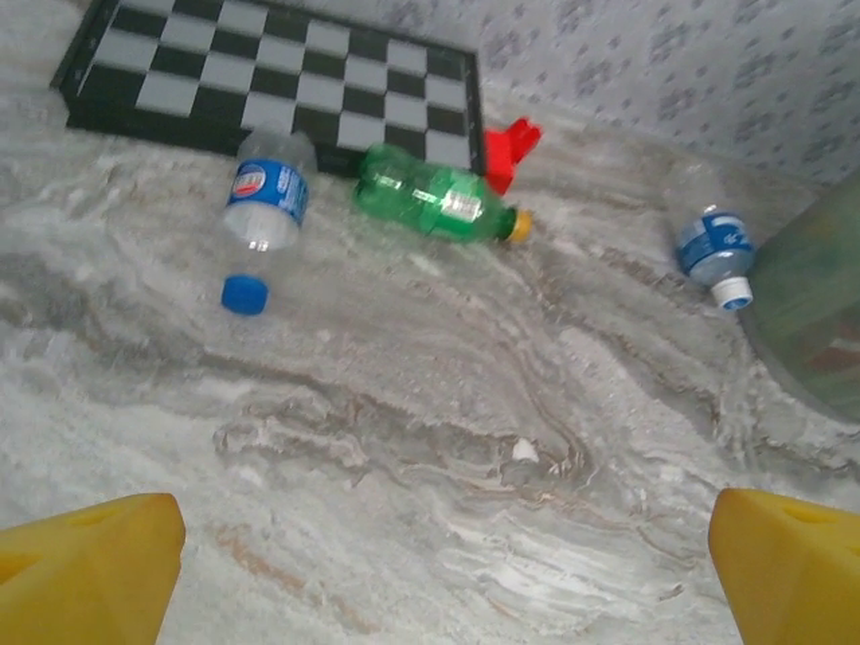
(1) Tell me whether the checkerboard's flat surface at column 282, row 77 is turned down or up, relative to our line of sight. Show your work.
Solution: Normal (right, down, forward): [0.26, -0.46, -0.85]
Result: up
